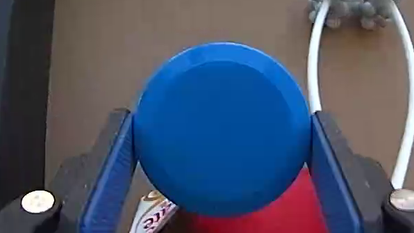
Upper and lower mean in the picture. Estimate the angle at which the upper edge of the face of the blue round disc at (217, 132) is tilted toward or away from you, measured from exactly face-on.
toward by 7°

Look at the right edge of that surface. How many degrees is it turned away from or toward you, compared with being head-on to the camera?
toward by 2°

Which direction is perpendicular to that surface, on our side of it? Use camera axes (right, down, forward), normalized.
x=-0.05, y=0.08, z=-1.00

